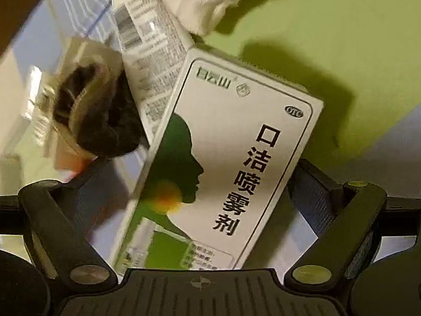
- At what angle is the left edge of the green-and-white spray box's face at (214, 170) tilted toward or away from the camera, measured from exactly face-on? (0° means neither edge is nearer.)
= away from the camera by 8°
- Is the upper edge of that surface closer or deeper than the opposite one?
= closer
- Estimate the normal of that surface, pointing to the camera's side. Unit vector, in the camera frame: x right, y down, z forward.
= (-0.14, 0.33, -0.94)
